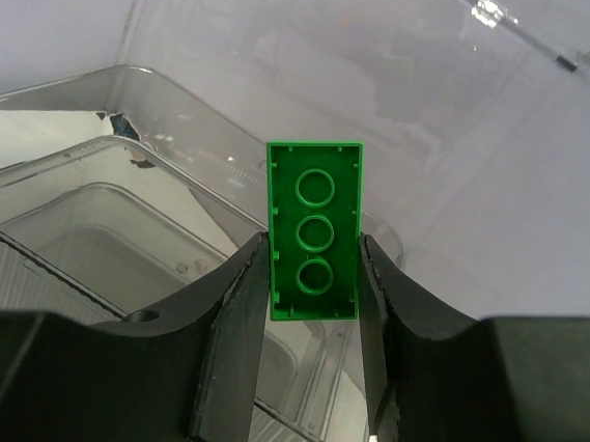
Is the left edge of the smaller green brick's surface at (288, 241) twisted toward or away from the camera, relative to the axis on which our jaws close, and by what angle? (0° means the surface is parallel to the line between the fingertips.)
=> toward by 6 degrees
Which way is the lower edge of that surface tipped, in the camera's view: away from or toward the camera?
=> away
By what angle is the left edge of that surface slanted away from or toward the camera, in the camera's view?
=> 0 degrees
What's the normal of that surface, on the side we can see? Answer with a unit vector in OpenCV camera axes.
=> [0.01, 0.20, -0.98]
